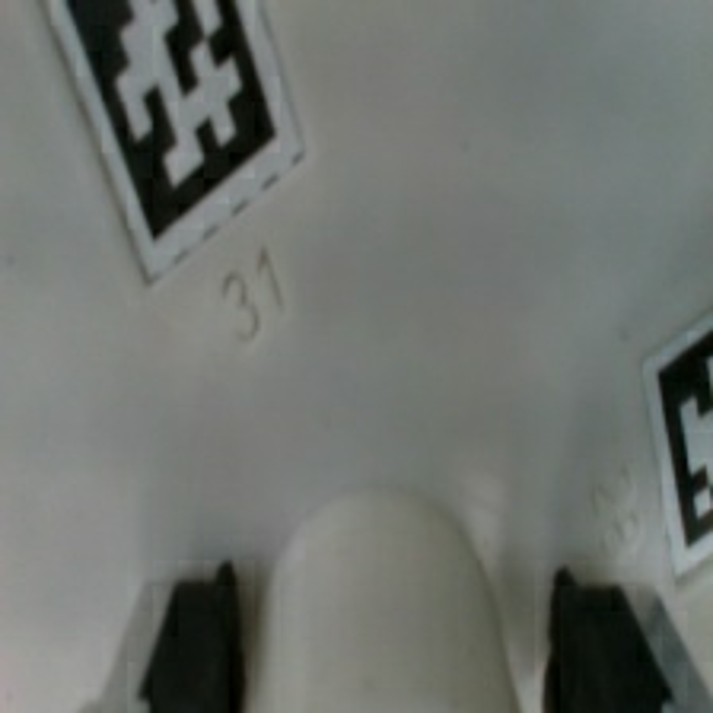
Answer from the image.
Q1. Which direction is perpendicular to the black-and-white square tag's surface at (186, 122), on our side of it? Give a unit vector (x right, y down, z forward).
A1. (0.03, 0.30, -0.95)

